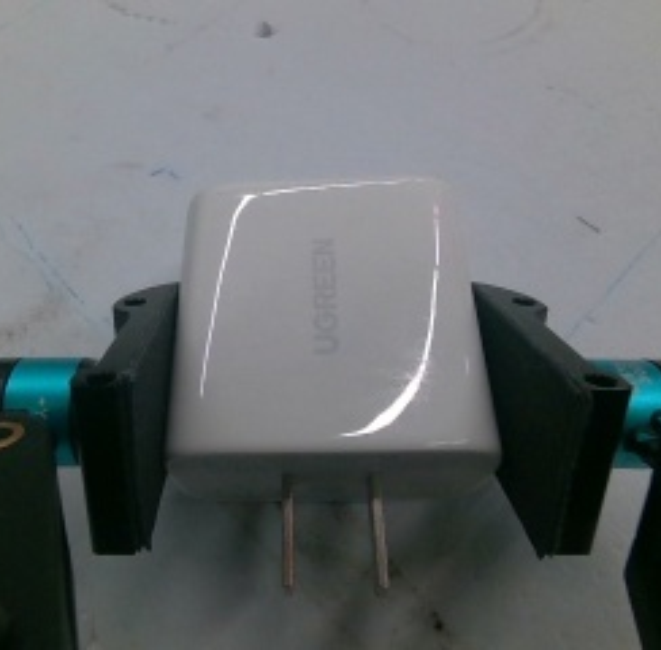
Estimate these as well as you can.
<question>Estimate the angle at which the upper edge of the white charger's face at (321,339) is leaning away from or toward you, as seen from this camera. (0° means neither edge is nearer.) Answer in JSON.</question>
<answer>{"direction": "away", "degrees": 27}</answer>
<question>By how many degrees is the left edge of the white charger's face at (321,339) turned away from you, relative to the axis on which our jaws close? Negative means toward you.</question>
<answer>2</answer>
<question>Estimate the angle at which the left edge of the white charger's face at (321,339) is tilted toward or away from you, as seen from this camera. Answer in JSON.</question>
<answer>{"direction": "toward", "degrees": 2}</answer>
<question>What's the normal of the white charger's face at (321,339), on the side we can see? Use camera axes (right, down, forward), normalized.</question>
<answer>(0.05, -0.47, -0.88)</answer>
